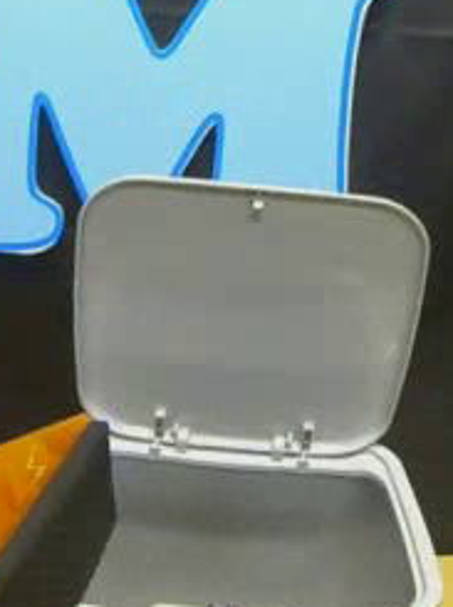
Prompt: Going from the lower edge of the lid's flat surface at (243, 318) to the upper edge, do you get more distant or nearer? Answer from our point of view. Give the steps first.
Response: Normal (right, down, forward): [-0.08, 0.51, -0.86]
Result: nearer

